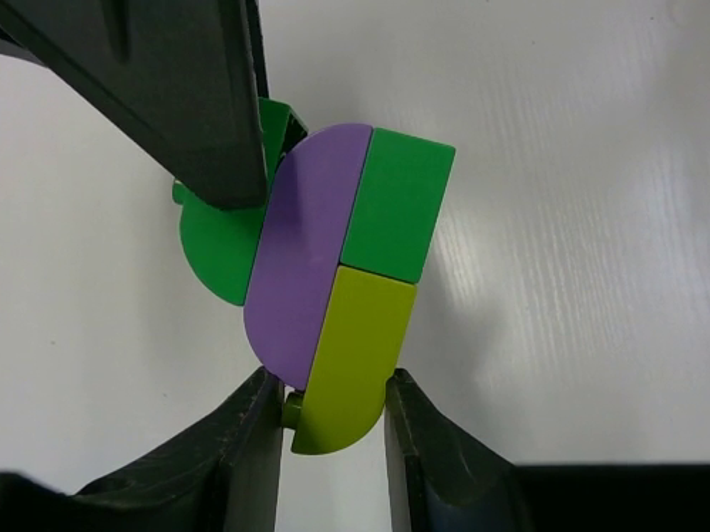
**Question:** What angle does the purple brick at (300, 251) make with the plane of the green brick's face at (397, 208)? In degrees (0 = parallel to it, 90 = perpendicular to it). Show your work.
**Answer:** Ends: lower (265, 381); upper (337, 116)
Axis, upper to lower (right, down, forward): [-0.27, 0.96, 0.02]
Other normal: [0.02, 0.02, -1.00]
Result: 1°

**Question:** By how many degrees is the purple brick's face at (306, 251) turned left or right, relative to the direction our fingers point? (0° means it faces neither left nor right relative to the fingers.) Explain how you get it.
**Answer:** Normal (right, down, forward): [-0.05, 0.00, -1.00]
Fingers: [0.00, -0.71, 0.71]
Result: left by 3°

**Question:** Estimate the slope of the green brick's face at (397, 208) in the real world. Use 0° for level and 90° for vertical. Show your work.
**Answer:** Normal (right, down, forward): [0.02, 0.02, -1.00]
Up: [-0.24, -0.21, -0.95]
Result: 20°

